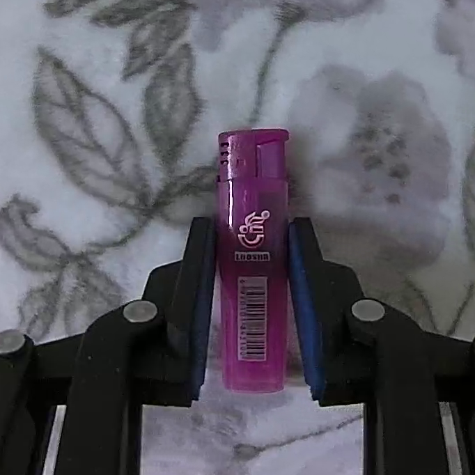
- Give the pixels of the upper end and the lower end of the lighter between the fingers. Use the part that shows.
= [252, 128] and [253, 393]
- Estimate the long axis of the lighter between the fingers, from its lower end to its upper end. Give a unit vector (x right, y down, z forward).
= x=-0.01, y=-0.98, z=-0.19
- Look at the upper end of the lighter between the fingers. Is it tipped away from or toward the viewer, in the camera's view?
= Toward.
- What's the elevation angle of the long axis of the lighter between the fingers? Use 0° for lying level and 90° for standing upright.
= 4 deg.
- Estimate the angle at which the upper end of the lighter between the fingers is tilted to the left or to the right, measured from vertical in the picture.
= 0 deg.
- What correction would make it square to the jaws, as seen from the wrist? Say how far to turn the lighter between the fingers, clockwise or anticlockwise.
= Turn it 1 deg clockwise.
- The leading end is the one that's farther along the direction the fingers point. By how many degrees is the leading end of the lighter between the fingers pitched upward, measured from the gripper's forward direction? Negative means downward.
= 70
